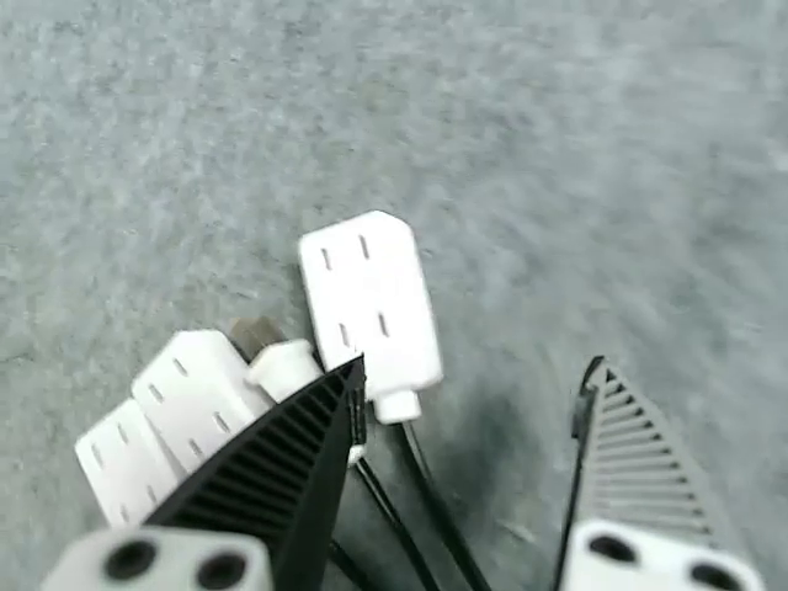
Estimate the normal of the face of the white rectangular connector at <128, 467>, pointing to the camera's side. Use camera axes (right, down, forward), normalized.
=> x=-0.28, y=-0.06, z=-0.96
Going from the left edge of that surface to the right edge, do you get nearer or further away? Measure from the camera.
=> nearer
